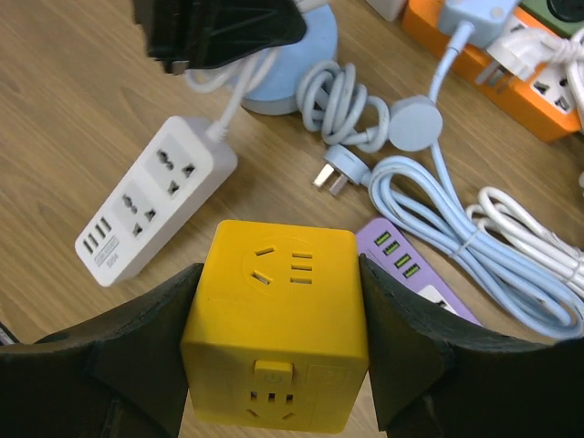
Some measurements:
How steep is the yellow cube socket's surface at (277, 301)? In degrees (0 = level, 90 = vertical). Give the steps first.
Normal (right, down, forward): x=0.07, y=-0.74, z=-0.67
Up: x=-0.13, y=-0.03, z=-0.99
Result: 47 deg.
